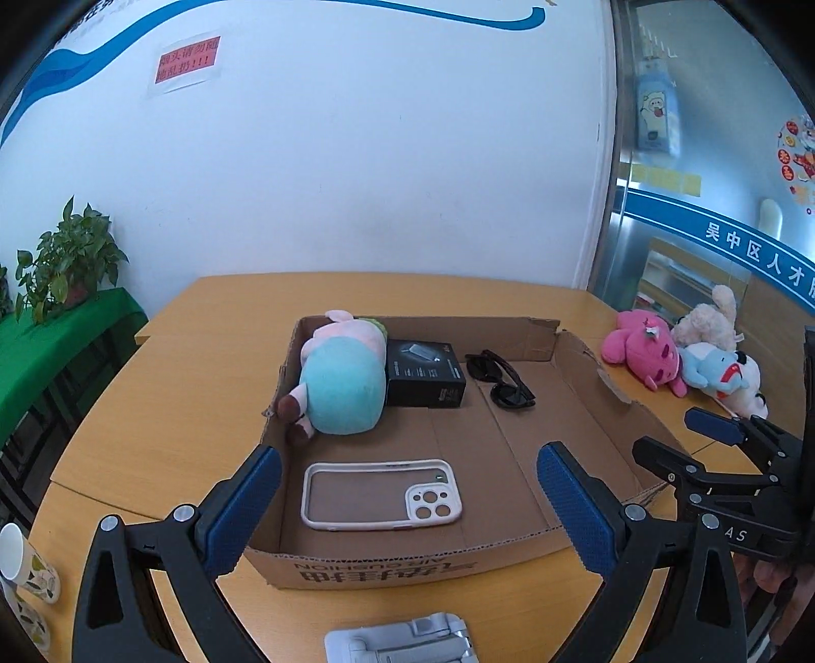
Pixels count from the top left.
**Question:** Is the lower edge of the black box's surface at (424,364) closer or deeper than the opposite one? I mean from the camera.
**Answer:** Closer

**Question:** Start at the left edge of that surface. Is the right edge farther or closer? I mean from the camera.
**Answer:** Farther

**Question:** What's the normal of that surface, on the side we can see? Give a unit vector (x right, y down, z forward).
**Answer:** x=0.12, y=-0.87, z=-0.47

